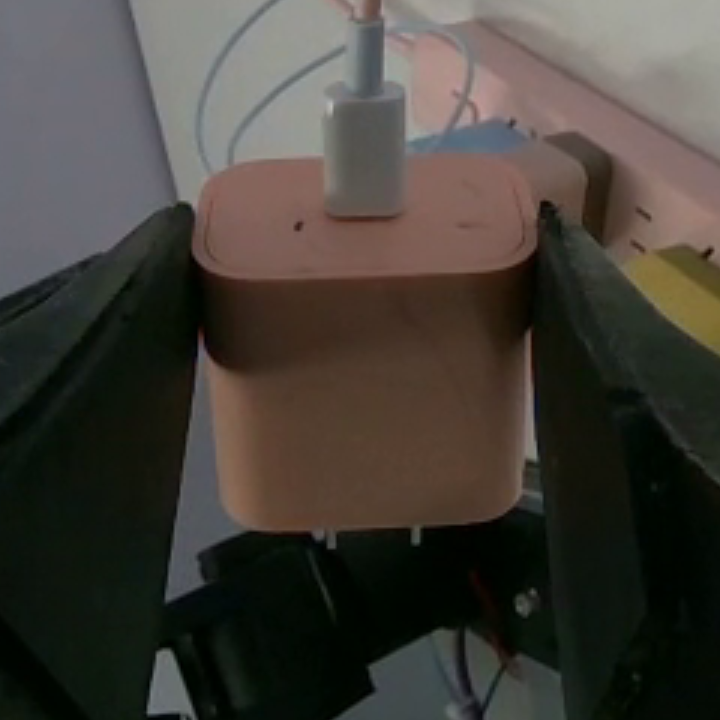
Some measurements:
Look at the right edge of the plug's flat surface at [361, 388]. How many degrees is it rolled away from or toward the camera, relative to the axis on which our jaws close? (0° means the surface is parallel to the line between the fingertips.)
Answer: 2 degrees away
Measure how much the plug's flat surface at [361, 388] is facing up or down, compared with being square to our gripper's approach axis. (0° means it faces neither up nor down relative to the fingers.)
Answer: 22 degrees up
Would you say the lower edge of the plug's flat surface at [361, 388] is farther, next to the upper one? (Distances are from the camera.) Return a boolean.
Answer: True
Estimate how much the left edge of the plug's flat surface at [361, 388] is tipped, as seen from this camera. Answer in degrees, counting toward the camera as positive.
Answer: -1
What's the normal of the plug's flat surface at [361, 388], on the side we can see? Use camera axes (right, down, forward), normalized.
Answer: (-0.01, 0.65, -0.76)
